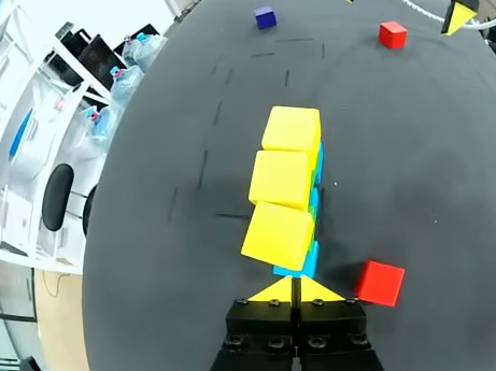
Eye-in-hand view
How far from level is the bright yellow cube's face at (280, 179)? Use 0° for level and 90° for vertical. 2°
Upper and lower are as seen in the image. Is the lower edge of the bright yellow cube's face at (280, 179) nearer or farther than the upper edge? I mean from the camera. nearer
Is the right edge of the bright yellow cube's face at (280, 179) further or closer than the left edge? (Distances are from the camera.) closer
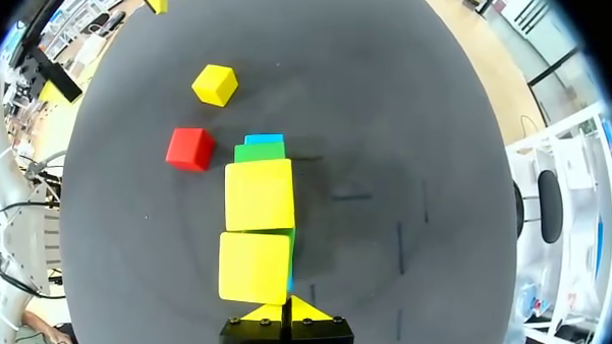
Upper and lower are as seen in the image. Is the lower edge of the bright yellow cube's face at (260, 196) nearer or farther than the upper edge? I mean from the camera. nearer
